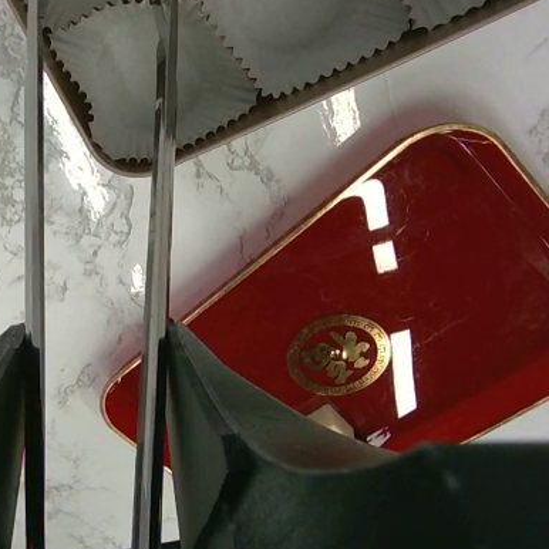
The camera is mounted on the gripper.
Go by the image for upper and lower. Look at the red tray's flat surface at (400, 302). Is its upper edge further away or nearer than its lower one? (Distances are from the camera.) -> nearer
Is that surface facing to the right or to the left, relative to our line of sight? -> right
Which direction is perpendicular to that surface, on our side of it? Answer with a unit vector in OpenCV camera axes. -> x=0.16, y=0.48, z=-0.86
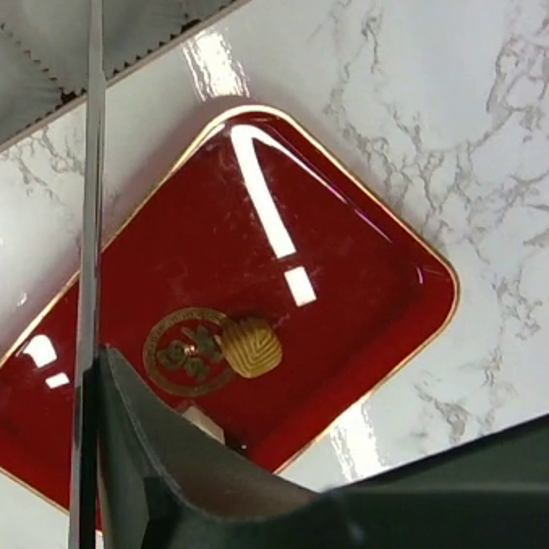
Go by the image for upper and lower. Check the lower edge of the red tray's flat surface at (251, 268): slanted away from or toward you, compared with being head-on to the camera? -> away
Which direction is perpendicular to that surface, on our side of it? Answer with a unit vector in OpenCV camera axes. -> x=0.29, y=0.37, z=-0.88
